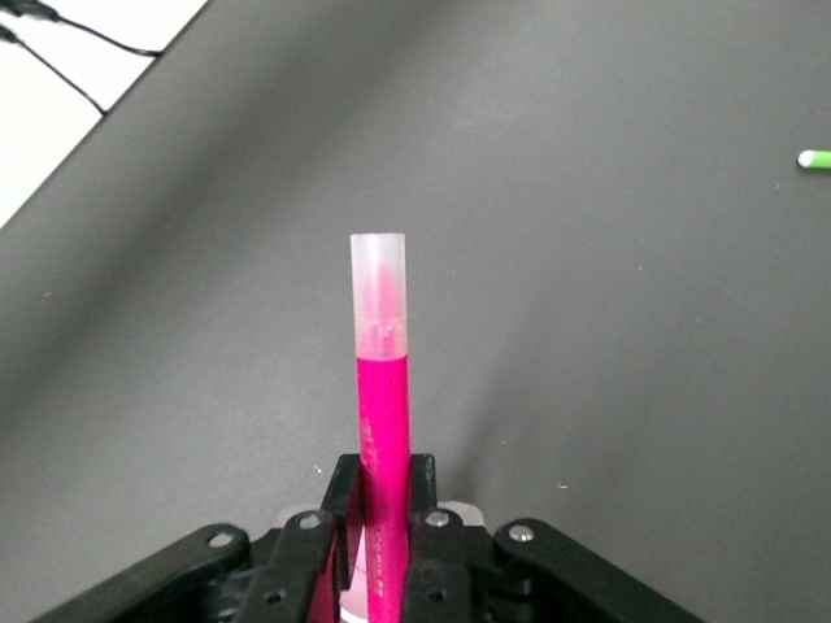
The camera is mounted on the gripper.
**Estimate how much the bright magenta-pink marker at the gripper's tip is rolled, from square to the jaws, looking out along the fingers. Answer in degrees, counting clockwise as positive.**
0

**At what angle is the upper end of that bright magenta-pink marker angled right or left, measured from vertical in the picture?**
Left by 2 deg.

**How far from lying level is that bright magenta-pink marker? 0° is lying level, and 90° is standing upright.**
18 deg.

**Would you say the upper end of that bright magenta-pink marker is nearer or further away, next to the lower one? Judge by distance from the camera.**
Nearer.

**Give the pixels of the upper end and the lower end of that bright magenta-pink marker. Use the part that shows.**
[378, 234] and [390, 622]

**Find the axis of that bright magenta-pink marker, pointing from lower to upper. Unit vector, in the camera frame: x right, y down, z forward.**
x=-0.02, y=-1.00, z=-0.10

